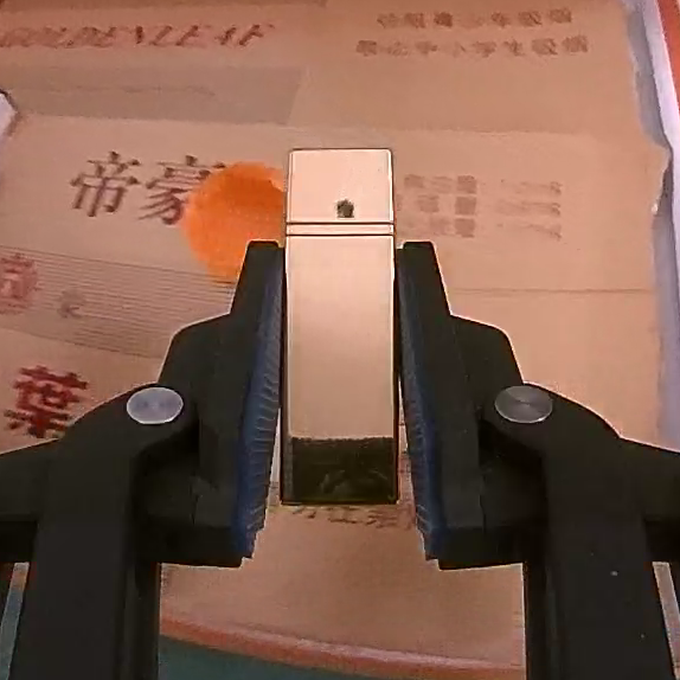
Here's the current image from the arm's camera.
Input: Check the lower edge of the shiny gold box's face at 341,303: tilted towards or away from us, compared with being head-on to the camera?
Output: Towards.
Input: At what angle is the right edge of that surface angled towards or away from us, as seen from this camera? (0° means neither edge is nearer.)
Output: 4° towards.
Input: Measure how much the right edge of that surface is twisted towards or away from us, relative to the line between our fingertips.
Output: 4° towards.
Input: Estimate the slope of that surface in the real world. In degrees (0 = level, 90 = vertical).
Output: 11°.
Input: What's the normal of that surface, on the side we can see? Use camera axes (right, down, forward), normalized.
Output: (-0.07, -0.25, -0.97)
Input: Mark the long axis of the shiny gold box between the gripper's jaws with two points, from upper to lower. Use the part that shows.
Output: 343,147 and 337,506
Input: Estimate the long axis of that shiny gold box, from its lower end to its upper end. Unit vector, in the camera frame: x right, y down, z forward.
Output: (0.02, -0.97, 0.22)
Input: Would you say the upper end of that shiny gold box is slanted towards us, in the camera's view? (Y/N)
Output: N
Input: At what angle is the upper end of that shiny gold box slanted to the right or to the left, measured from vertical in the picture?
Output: 1° right.
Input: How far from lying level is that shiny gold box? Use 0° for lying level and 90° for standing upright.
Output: 12°.
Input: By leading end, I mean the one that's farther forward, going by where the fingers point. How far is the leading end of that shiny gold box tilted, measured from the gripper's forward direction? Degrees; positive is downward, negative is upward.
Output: -42
